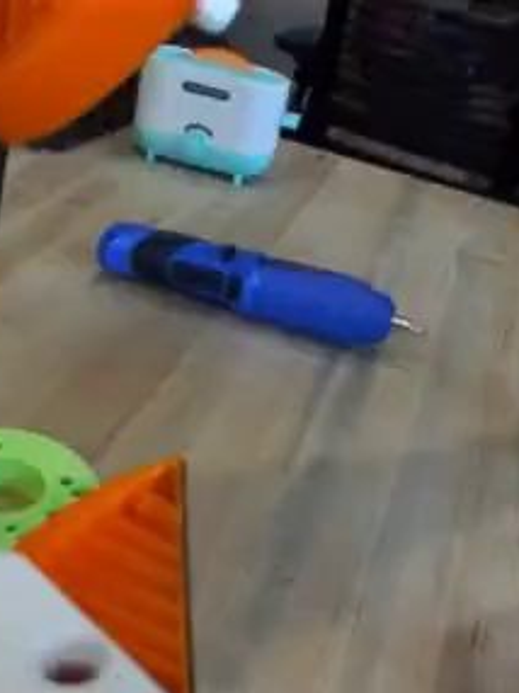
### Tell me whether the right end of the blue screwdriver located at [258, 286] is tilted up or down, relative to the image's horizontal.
down

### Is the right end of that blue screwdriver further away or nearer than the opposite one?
nearer

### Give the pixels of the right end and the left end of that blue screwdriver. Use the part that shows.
[417, 333] and [100, 239]

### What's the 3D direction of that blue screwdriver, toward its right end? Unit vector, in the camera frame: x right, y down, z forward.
x=0.95, y=0.30, z=-0.14

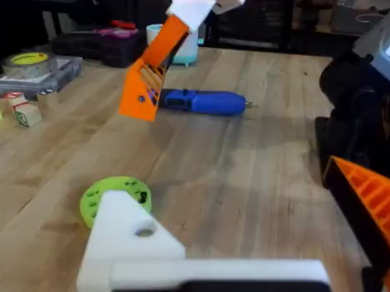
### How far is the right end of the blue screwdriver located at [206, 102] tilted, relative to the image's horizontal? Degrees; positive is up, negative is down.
-5

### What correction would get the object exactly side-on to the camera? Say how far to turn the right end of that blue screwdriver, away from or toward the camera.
turn it away from the camera by 8 degrees

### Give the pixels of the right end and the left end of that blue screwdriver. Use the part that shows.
[253, 106] and [159, 98]

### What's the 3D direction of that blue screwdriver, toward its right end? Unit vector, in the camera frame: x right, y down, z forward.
x=0.98, y=0.11, z=-0.15

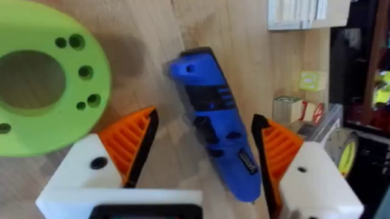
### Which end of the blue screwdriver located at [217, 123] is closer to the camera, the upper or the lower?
the upper end

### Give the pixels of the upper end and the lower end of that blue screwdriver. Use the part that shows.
[185, 51] and [251, 202]

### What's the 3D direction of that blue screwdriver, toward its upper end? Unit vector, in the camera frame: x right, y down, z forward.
x=-0.38, y=-0.80, z=-0.46

